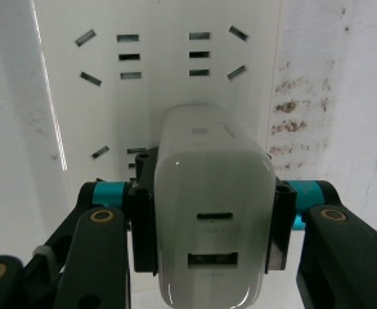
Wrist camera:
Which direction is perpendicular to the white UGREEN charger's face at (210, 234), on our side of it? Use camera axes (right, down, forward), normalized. x=0.08, y=0.32, z=-0.94
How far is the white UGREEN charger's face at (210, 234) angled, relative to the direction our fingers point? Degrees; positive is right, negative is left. 1
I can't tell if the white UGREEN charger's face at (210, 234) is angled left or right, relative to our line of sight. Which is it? right
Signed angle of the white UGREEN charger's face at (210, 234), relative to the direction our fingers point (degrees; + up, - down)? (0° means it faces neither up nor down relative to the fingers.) -1
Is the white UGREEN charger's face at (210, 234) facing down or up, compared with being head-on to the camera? down
